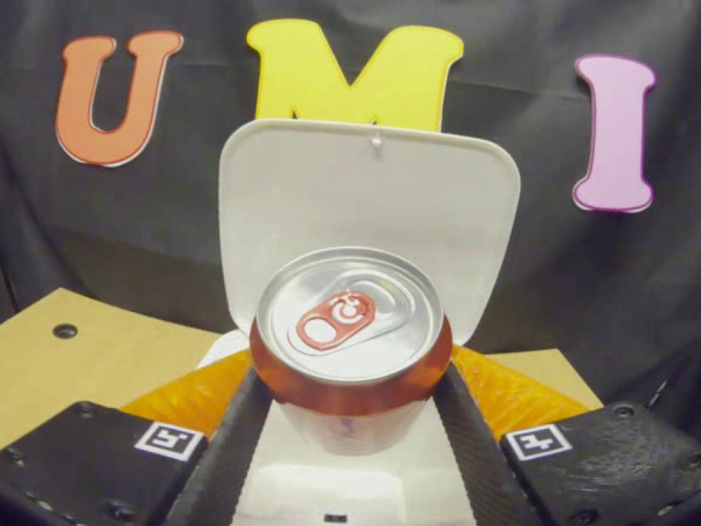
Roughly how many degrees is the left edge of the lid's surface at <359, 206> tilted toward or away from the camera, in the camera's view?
1 degree away from the camera.

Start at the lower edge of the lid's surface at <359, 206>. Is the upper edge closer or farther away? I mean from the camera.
Closer.

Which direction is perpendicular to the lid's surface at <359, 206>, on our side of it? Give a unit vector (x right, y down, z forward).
[-0.04, 0.47, -0.88]

